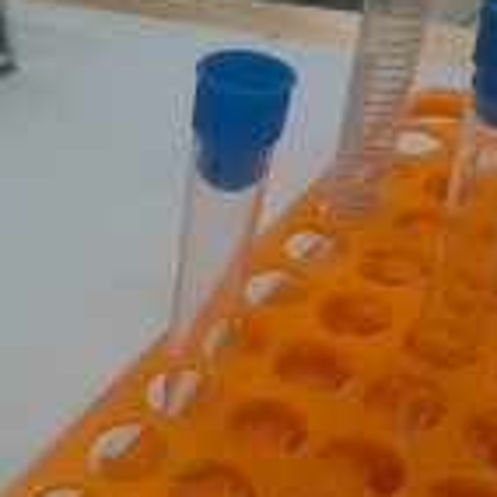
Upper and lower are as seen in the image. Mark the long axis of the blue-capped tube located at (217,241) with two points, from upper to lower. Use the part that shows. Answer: (255,52) and (183,414)
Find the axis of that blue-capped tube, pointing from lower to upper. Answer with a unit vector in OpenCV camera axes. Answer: x=0.17, y=-0.77, z=-0.62
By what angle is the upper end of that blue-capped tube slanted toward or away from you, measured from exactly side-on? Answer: 40° toward
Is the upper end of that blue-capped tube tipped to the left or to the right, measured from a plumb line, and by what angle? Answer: 10° right
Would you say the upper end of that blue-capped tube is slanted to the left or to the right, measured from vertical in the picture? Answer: Right
